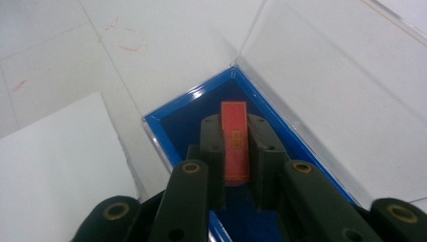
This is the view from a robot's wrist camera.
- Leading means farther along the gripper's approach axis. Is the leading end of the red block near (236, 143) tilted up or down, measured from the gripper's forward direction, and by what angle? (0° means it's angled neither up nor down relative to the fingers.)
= 47 degrees up
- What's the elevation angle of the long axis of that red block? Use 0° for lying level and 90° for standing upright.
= 1 degree
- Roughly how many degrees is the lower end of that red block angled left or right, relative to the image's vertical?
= 2 degrees right
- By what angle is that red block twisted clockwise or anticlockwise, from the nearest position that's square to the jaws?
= 0 degrees
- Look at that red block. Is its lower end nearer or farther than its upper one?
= nearer
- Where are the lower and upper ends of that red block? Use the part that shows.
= (237, 185) and (234, 101)
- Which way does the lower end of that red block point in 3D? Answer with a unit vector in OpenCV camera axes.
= (0.00, 0.91, -0.42)
